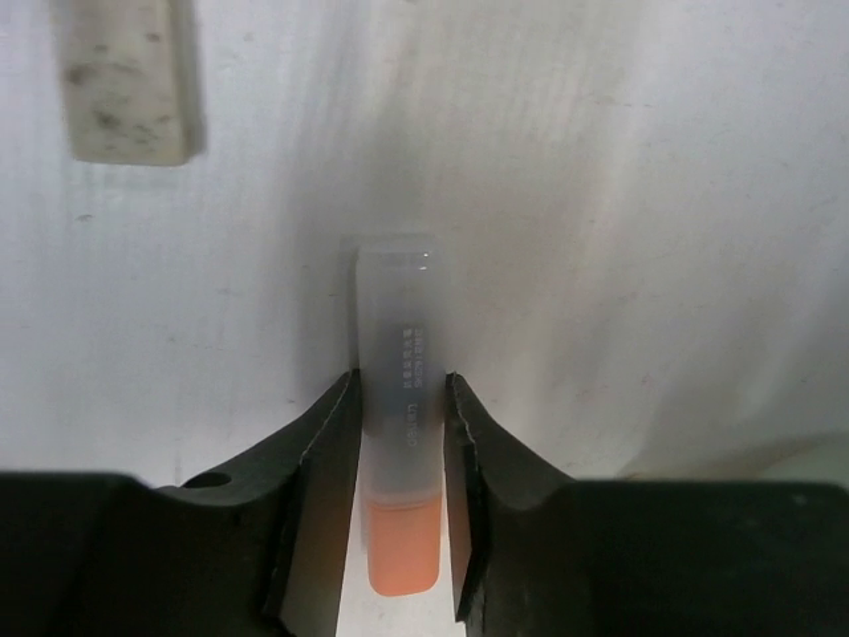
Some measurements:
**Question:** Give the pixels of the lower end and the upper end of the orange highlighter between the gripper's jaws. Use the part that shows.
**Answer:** 399,595 and 402,235

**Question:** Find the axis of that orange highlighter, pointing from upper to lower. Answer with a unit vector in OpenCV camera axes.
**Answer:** x=-0.02, y=0.94, z=0.33

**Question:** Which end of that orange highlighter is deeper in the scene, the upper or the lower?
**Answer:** Lower.

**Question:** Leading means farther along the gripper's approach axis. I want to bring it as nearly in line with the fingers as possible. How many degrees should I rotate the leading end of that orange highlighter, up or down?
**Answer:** Turn it 59 deg down.

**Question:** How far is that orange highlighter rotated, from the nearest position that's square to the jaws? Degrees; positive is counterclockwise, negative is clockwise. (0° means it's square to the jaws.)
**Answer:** -1

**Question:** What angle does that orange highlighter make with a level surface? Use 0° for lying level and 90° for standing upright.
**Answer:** 8 deg.

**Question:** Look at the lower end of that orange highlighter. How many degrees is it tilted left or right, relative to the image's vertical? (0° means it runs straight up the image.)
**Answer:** 0 deg.

